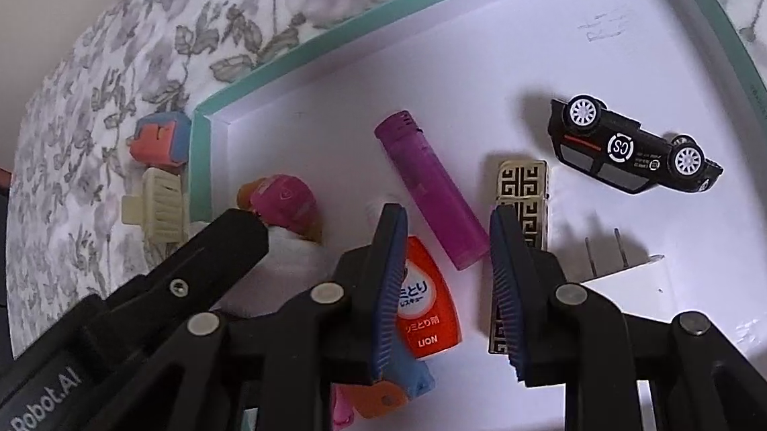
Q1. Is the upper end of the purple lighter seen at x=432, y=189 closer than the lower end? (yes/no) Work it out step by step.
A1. Ends: upper x=388, y=116; lower x=477, y=261
Axis, lower to upper (right, down, forward): (-0.44, -0.83, 0.35)
Result: No

